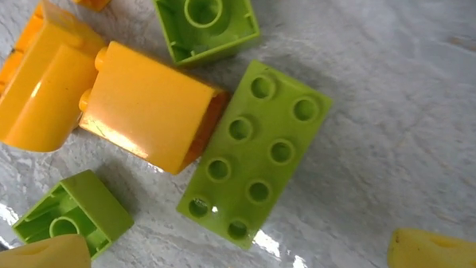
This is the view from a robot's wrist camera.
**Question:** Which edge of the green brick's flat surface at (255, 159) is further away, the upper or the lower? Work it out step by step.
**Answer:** Normal (right, down, forward): (-0.12, 0.10, -0.99)
Result: lower

